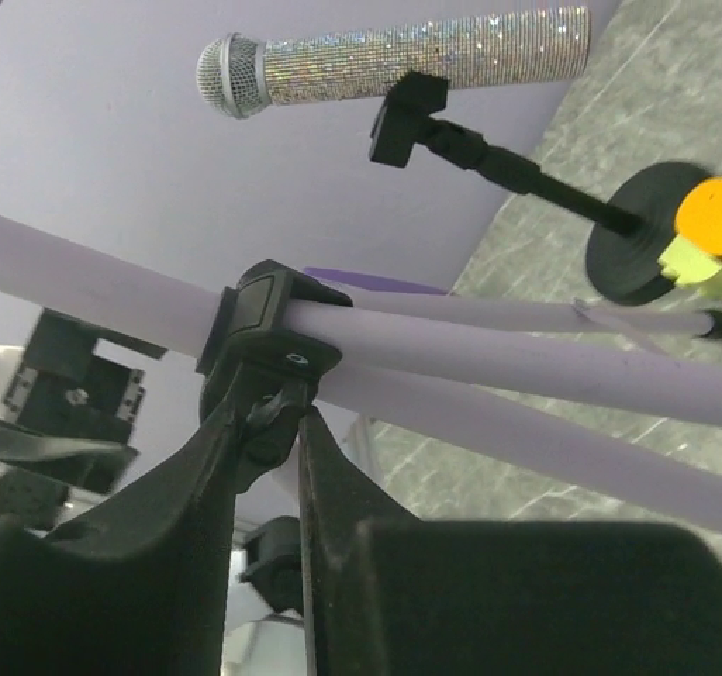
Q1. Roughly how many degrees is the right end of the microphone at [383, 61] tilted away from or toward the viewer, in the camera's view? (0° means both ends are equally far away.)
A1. Toward by 6 deg.

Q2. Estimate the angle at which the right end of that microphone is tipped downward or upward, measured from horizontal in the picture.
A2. Up by 6 deg.

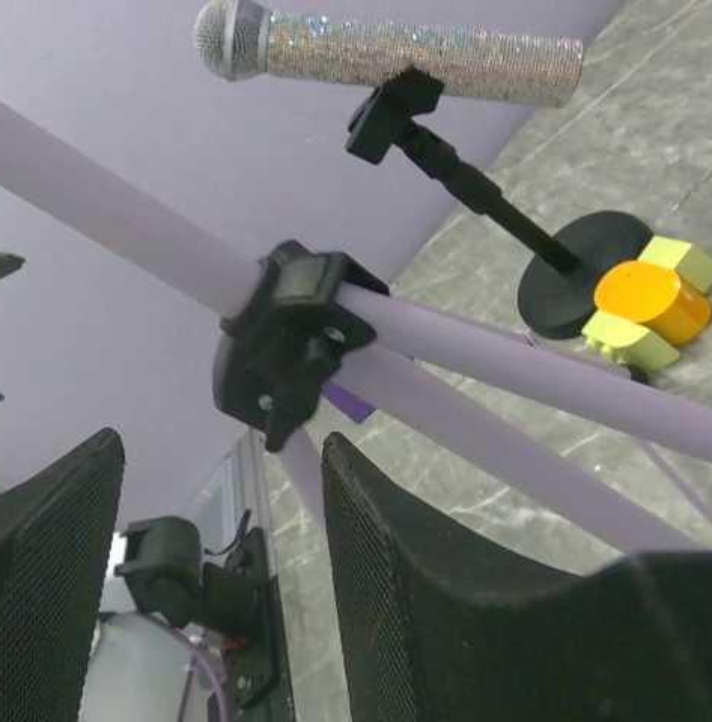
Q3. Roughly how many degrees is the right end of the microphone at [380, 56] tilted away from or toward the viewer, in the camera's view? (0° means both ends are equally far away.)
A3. Away by 2 deg.

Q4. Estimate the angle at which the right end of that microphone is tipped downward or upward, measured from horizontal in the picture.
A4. Down by 3 deg.

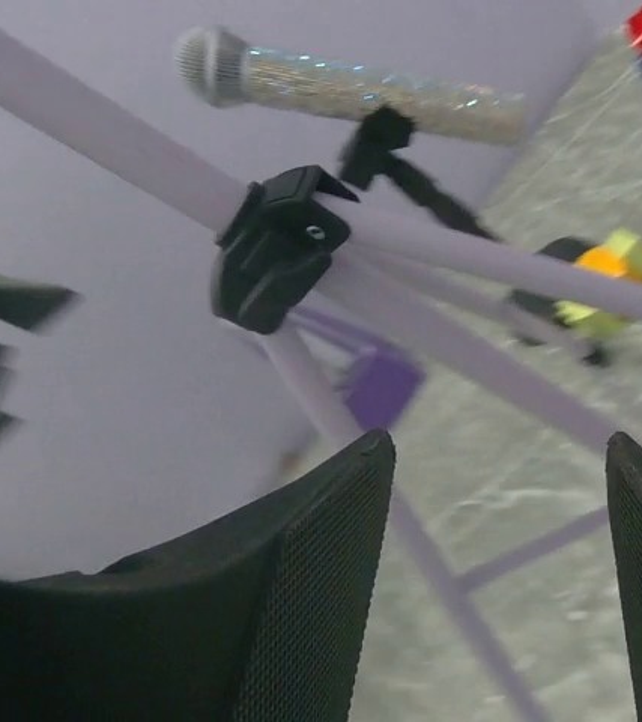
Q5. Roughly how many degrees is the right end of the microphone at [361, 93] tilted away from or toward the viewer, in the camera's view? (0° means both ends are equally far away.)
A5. Toward by 2 deg.

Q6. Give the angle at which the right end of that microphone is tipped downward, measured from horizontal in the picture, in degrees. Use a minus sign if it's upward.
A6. 11

